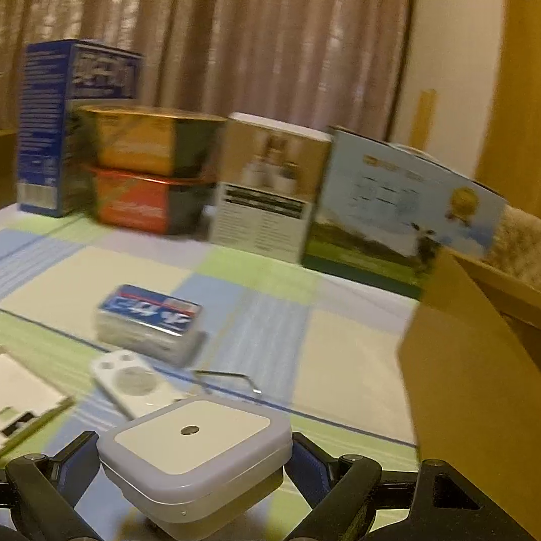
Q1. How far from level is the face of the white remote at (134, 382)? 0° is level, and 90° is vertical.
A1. 2 degrees

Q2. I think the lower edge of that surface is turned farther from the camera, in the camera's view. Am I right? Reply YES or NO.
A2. NO

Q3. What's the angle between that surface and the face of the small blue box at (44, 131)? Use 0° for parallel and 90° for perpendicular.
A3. 88 degrees

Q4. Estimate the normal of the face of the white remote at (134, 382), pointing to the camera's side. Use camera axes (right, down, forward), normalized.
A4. [0.21, -0.88, -0.43]

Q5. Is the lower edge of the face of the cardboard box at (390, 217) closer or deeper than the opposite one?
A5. deeper

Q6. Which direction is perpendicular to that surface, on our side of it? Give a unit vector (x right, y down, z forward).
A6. [-0.04, 0.39, -0.92]

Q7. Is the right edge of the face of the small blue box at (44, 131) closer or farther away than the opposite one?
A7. closer

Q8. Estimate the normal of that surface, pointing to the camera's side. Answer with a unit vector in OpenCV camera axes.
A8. [-0.12, 0.38, -0.92]

